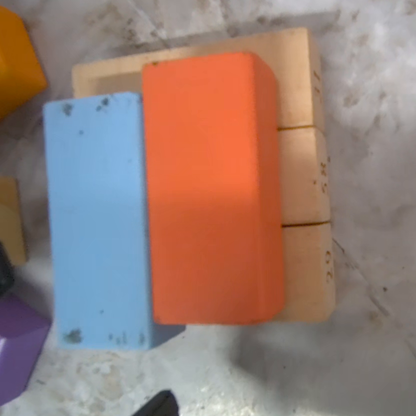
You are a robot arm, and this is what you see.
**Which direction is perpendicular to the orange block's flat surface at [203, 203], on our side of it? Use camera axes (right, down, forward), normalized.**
(-0.53, 0.00, -0.85)

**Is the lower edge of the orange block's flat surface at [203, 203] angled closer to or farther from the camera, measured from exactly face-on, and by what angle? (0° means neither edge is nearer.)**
0°

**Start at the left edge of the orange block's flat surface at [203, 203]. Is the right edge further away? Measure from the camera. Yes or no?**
no

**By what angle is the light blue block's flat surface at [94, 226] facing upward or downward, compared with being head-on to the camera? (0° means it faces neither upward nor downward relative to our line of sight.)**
down by 4°

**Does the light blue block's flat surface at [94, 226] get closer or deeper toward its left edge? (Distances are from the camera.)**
deeper

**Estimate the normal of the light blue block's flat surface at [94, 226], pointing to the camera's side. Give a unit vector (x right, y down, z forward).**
(-0.54, 0.01, -0.84)

